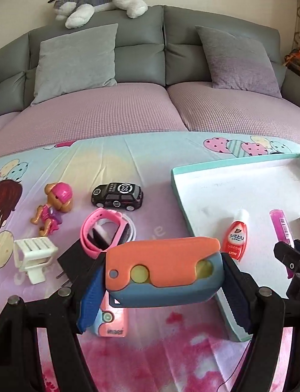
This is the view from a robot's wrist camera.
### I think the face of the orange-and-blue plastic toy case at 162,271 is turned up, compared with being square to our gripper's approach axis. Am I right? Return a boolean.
True

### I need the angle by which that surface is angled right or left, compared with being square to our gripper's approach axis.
Right by 4°.

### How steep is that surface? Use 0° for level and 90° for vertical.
12°.

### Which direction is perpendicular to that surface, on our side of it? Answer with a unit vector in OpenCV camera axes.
[0.01, -0.49, -0.87]

